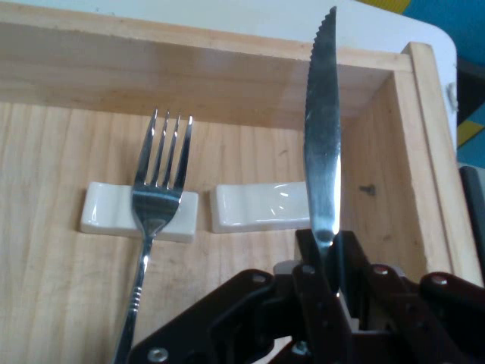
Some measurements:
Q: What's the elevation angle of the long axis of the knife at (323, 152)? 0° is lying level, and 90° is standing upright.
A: 17°
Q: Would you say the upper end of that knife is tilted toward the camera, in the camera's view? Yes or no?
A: No
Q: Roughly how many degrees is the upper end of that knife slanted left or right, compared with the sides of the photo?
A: 0°
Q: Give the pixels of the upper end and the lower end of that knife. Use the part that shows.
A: (324, 7) and (323, 290)
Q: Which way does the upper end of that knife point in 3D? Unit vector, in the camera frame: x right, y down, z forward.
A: [0.02, -0.99, 0.11]
